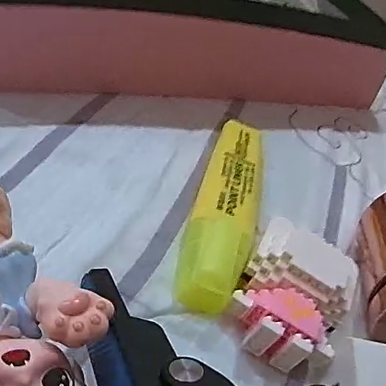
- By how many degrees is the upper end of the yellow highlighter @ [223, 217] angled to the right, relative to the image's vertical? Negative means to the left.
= 13
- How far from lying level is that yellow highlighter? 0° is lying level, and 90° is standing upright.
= 0 deg.
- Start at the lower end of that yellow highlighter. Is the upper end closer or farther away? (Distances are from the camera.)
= Farther away.
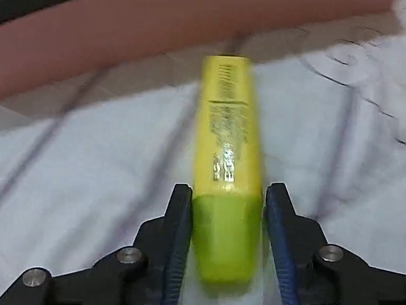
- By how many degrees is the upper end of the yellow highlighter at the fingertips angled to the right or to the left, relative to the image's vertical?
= 1 deg left.
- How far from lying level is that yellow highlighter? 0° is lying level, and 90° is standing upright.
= 1 deg.
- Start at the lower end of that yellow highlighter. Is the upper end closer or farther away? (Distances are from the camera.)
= Farther away.
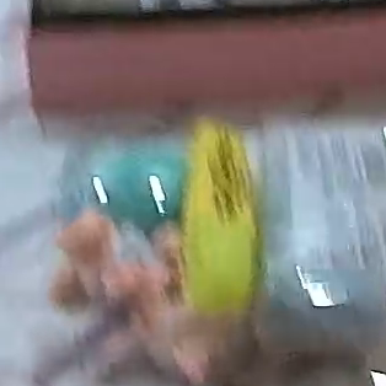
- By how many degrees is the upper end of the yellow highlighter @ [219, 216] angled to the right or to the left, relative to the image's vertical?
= 2 deg left.
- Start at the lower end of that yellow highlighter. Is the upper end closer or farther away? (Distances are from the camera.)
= Farther away.
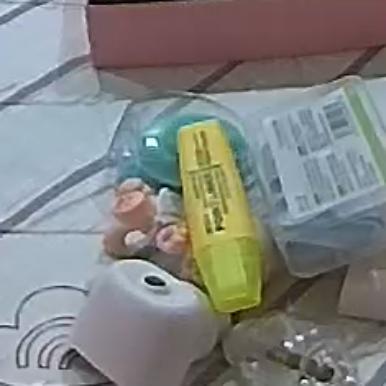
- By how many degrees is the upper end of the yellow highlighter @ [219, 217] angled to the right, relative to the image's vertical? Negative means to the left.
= -12
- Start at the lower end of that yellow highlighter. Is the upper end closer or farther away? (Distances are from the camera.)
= Farther away.
